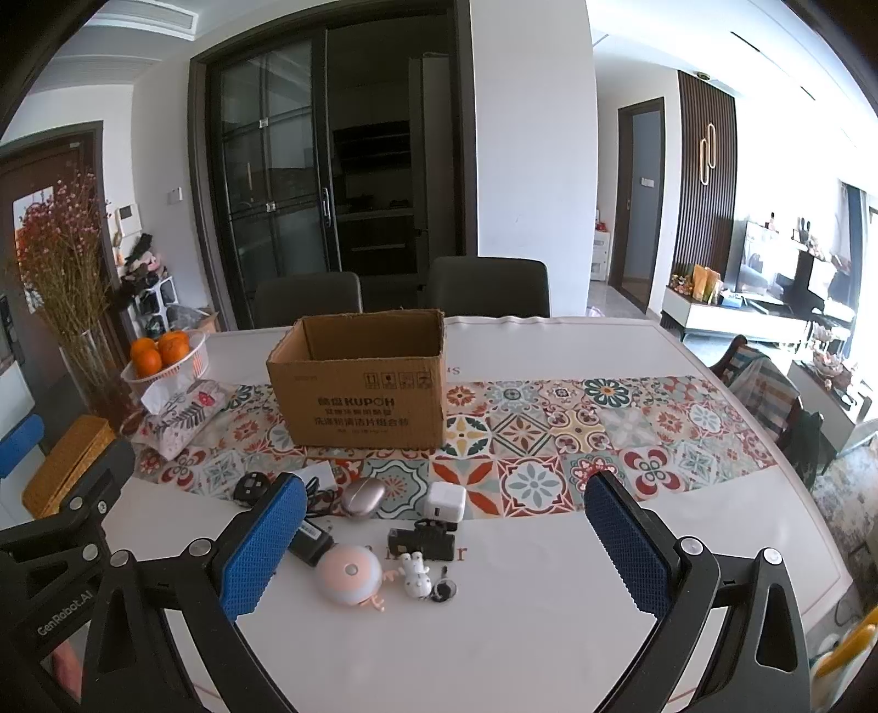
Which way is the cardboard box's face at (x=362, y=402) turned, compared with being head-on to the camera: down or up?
Down.
